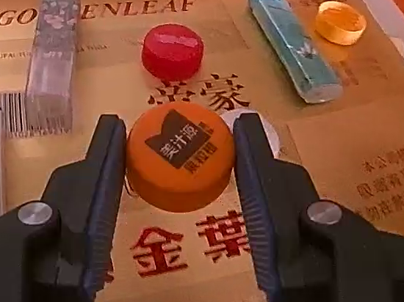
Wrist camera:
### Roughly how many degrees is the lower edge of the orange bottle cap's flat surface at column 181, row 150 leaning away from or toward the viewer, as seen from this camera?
Toward by 28 deg.

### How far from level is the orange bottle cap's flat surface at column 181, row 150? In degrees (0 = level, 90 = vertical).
9 deg.

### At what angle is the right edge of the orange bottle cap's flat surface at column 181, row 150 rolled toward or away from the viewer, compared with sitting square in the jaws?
0 deg.

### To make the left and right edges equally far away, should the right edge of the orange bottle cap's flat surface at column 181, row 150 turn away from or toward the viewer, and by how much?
Turn it toward the viewer by 1 deg.

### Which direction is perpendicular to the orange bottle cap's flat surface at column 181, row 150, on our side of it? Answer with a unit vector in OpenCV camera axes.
(0.05, -0.46, -0.89)

